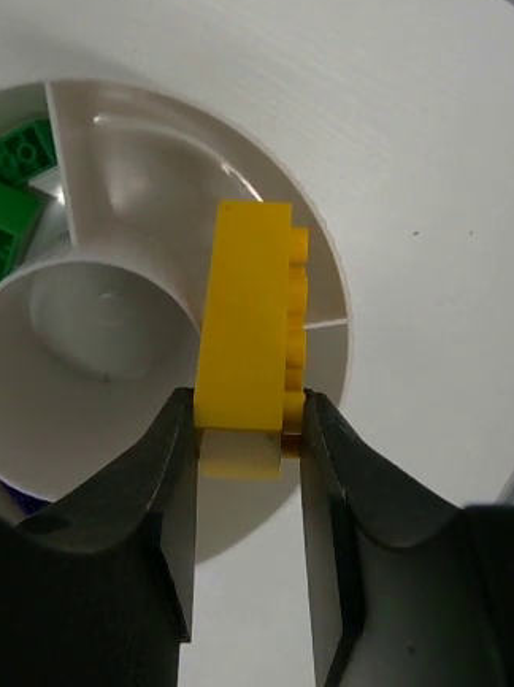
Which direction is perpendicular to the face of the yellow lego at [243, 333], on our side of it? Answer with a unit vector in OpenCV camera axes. (0.07, -0.42, -0.90)
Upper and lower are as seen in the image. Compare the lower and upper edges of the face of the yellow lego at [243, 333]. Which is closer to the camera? The lower edge
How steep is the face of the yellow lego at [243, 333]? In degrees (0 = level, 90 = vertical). 40°
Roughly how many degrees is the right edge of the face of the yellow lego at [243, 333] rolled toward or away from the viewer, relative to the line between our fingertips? Away from the viewer by 4°
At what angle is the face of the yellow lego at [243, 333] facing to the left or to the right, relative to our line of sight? To the right by 3°
